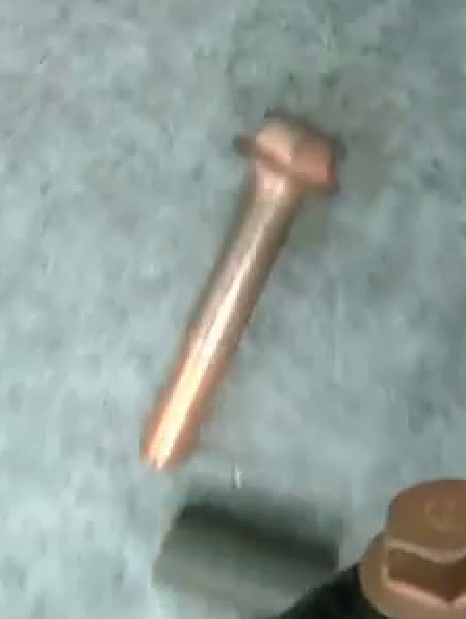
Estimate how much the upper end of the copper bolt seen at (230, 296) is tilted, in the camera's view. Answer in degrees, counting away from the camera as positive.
-22
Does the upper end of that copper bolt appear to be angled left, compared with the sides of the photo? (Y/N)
N
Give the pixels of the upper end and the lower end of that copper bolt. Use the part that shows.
(306, 125) and (154, 467)
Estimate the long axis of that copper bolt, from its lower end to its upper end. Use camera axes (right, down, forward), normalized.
x=0.38, y=-0.85, z=-0.38
